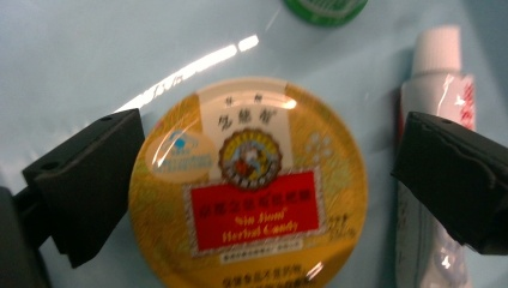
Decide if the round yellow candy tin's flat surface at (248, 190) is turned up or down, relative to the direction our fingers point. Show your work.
Normal (right, down, forward): x=0.11, y=0.00, z=-0.99
Fingers: x=0.00, y=-0.30, z=0.95
Result: Up.
